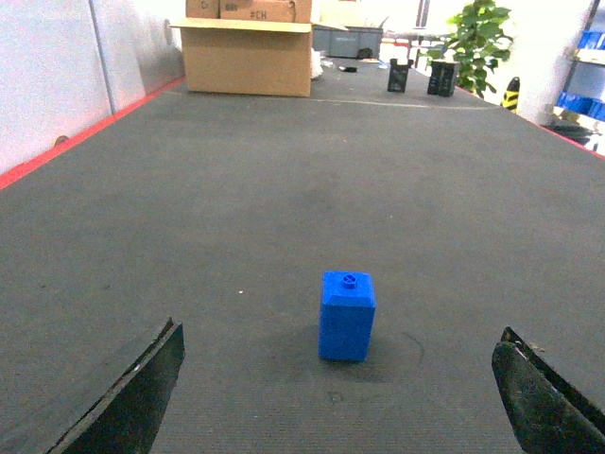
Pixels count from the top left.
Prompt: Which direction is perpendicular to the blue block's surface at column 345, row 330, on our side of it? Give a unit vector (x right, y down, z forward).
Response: (-0.05, 0.50, -0.87)

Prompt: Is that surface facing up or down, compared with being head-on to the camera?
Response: down

